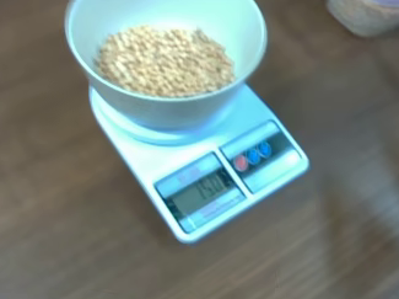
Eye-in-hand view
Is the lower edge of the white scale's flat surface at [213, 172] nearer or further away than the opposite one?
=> Nearer
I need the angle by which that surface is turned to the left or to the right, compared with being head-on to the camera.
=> 11 degrees right
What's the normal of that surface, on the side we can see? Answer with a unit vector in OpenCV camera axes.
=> x=0.14, y=-0.46, z=-0.88
